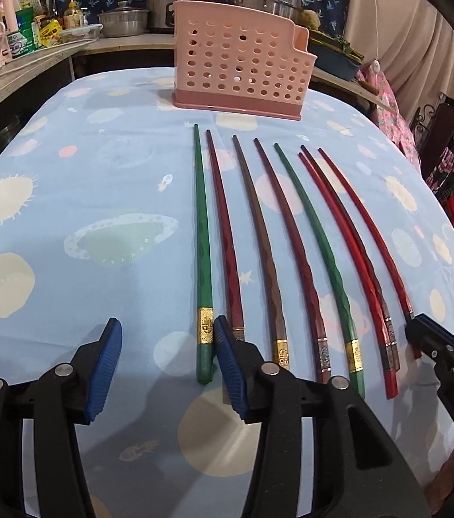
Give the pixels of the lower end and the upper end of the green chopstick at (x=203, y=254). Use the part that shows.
(x=204, y=384) and (x=195, y=124)
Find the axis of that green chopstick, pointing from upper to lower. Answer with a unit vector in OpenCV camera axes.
[0.08, 0.84, -0.53]
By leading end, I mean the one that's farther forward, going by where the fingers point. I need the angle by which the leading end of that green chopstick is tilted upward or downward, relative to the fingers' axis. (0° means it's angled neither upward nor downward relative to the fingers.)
42 deg upward.
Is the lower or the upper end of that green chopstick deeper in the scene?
The upper end.
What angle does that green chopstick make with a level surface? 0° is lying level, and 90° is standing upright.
1 deg.
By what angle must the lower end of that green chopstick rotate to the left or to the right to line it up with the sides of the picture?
Turn it 2 deg to the left.
